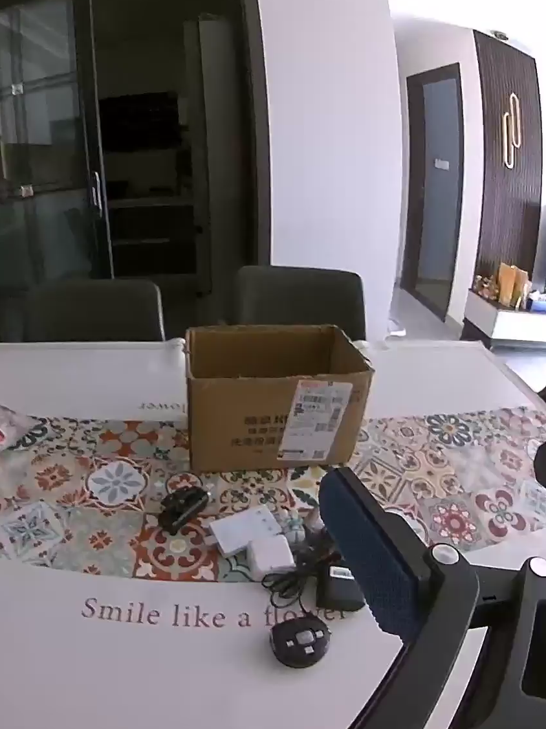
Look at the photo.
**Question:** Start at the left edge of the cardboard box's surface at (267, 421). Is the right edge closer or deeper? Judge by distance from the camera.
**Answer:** deeper

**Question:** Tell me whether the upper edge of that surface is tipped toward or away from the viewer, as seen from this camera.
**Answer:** toward

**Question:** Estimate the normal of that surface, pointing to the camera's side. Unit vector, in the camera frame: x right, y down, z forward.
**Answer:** (0.18, 0.50, -0.85)

